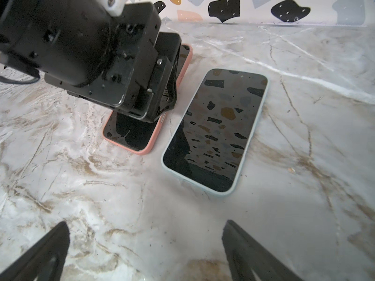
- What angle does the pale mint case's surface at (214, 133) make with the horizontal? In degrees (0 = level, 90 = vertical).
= 1°
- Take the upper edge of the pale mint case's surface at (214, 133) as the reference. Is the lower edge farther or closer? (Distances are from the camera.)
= closer
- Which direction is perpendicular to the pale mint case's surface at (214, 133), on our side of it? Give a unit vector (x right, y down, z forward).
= [-0.05, -0.49, -0.87]
